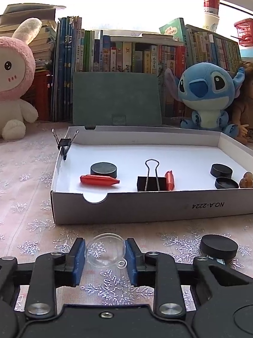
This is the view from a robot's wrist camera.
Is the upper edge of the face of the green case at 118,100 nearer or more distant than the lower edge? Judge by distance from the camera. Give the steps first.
Normal (right, down, forward): (0.18, -0.08, -0.98)
Result: more distant
